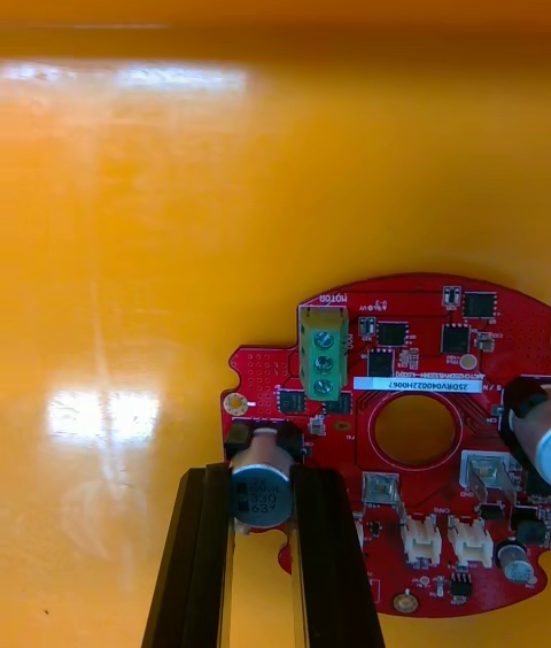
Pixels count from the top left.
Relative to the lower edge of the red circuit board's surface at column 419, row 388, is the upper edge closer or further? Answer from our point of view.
Closer.
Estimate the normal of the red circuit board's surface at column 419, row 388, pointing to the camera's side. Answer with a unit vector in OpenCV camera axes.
x=-0.05, y=0.37, z=-0.93
